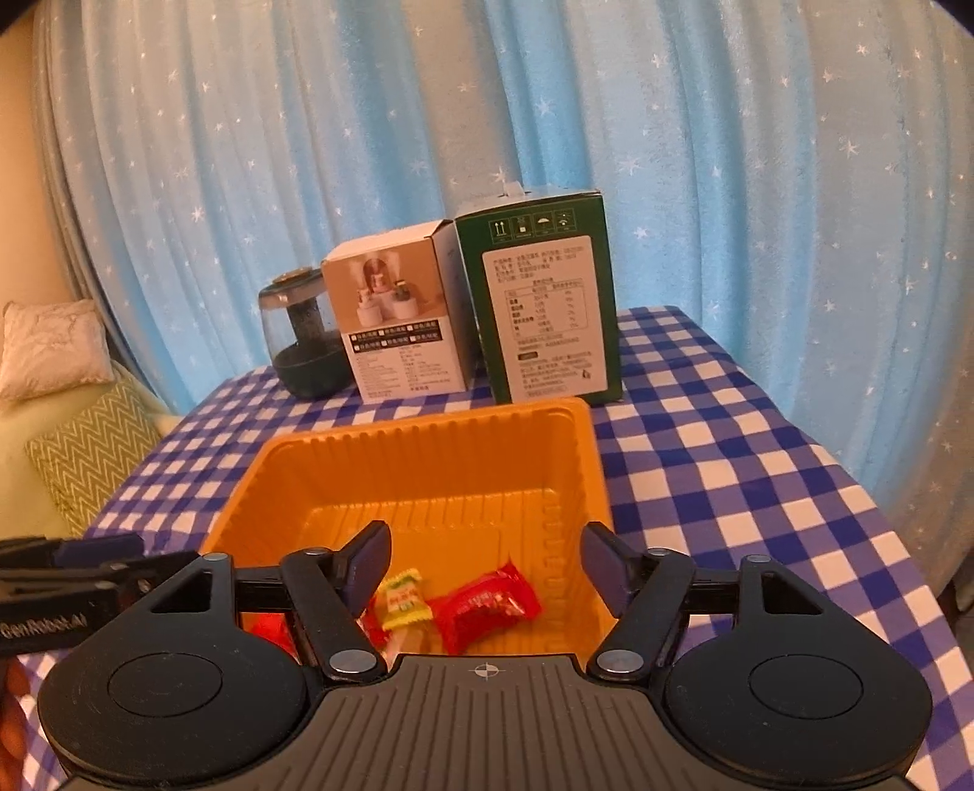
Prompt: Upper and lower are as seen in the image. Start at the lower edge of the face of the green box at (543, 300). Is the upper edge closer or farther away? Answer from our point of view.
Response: closer

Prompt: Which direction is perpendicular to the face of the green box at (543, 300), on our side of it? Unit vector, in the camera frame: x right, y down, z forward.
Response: (0.00, 0.47, -0.88)

